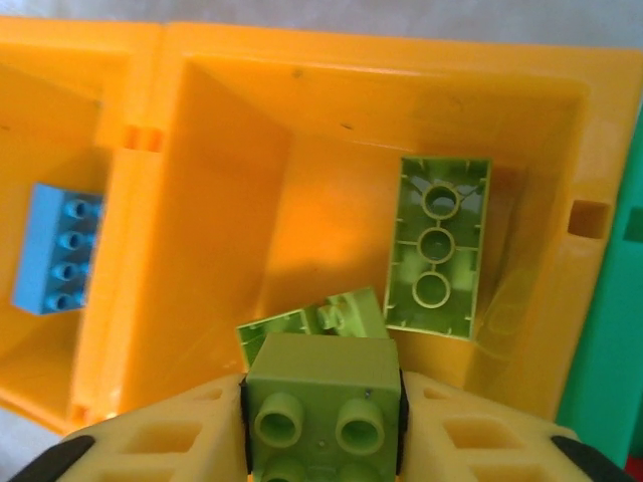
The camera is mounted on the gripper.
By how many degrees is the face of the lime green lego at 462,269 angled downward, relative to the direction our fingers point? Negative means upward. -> -27
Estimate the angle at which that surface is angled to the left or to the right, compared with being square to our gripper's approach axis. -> to the left by 25°
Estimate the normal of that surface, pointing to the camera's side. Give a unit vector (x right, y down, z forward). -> x=-0.38, y=-0.02, z=-0.93
